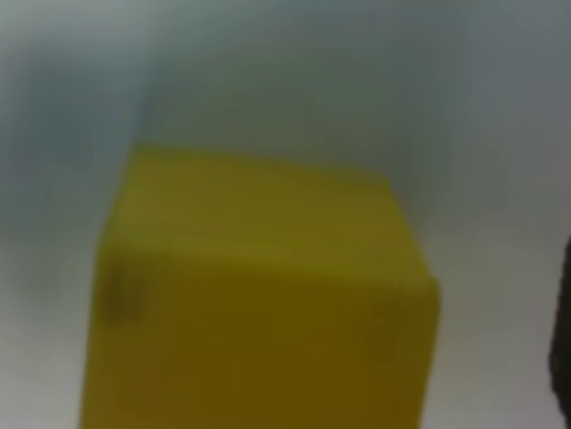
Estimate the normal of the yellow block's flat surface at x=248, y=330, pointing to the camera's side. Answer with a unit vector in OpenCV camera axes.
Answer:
[0.08, 0.28, -0.96]
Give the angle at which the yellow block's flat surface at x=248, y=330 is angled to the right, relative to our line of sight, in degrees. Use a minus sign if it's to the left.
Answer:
2
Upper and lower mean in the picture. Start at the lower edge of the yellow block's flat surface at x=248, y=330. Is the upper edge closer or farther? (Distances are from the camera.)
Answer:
Closer.
